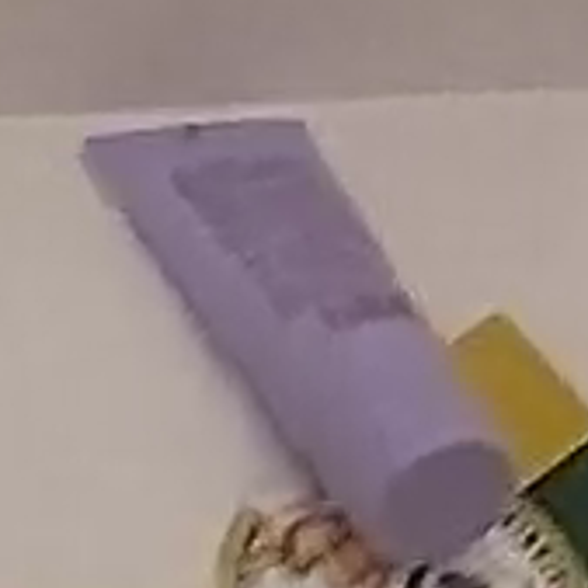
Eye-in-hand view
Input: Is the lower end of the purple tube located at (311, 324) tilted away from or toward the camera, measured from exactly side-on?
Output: toward the camera
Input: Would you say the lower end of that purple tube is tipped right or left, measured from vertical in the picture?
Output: right
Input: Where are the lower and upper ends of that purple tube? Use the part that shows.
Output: (468, 557) and (151, 92)
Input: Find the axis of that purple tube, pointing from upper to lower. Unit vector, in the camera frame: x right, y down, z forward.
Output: x=0.39, y=0.57, z=-0.72
